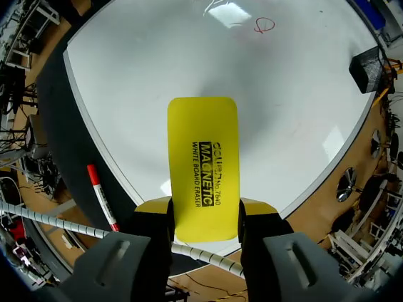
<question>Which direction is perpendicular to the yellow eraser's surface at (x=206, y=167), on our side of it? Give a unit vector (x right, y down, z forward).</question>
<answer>(0.04, -0.06, -1.00)</answer>
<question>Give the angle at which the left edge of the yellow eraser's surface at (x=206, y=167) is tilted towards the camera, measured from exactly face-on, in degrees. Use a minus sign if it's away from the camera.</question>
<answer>4</answer>
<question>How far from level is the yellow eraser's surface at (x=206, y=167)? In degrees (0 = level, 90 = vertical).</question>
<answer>12 degrees</answer>
